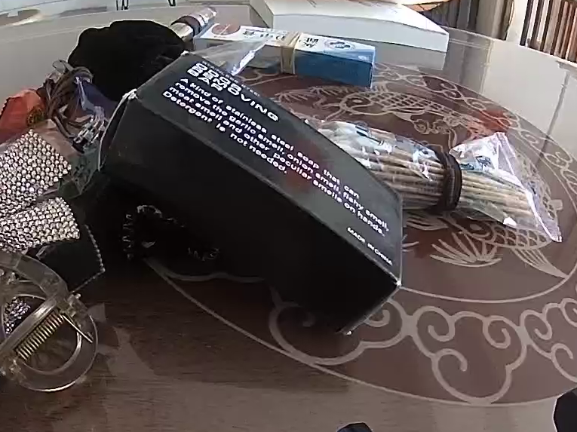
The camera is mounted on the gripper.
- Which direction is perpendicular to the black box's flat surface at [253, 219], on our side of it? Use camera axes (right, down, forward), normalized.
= (-0.16, 0.43, -0.89)
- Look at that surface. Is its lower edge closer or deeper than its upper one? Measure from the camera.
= deeper
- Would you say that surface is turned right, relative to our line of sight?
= no
